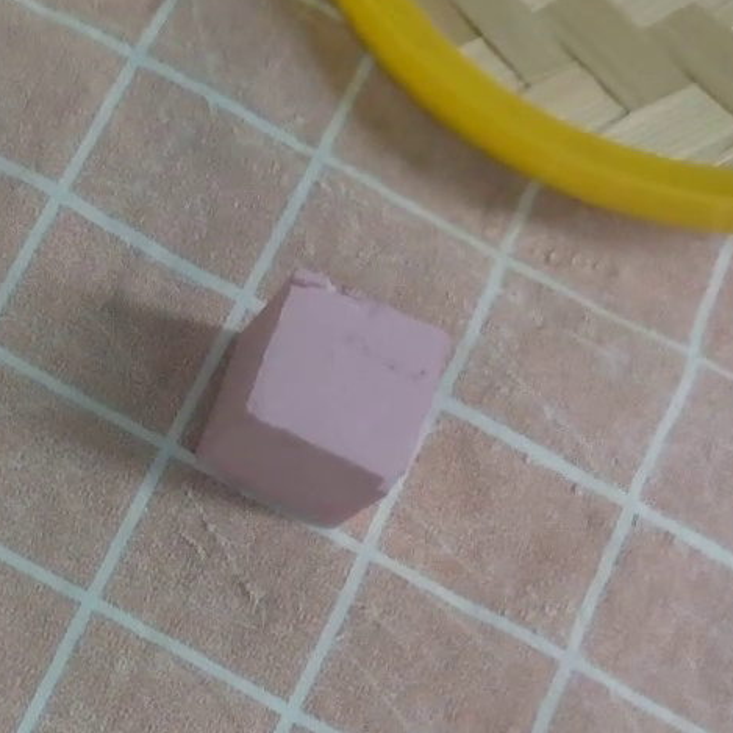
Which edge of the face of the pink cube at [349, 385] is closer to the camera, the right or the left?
left

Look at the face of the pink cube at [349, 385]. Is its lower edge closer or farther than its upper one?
closer

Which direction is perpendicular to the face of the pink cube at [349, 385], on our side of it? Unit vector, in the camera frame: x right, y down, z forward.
[0.39, -0.38, -0.84]

